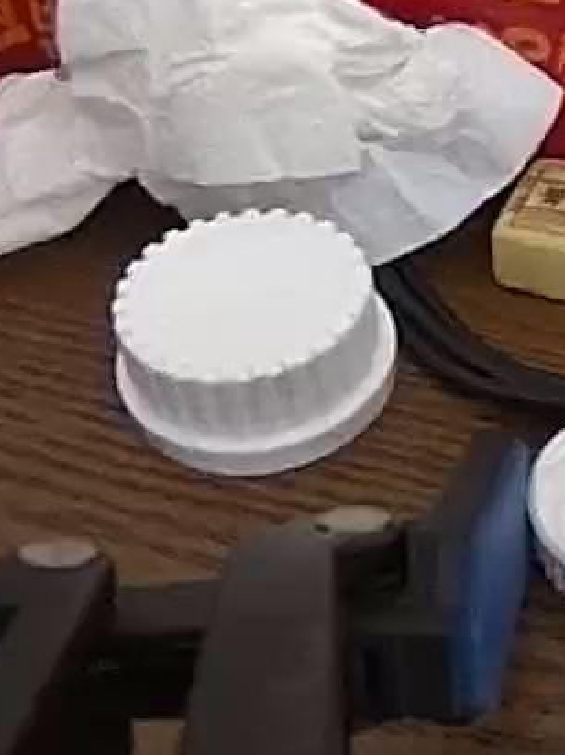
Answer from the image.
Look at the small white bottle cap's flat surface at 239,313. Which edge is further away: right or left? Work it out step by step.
Normal (right, down, forward): [-0.19, -0.71, -0.68]
Result: The left edge.
